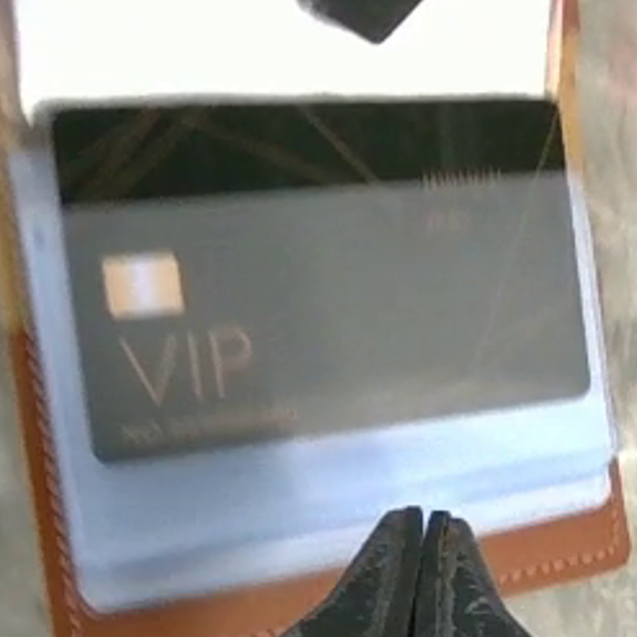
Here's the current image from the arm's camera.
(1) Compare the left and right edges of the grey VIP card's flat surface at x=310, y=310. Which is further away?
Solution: Right
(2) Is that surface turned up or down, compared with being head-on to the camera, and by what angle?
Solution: 3° up
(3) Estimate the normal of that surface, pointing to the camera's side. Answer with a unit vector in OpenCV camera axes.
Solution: x=0.29, y=-0.05, z=-0.96
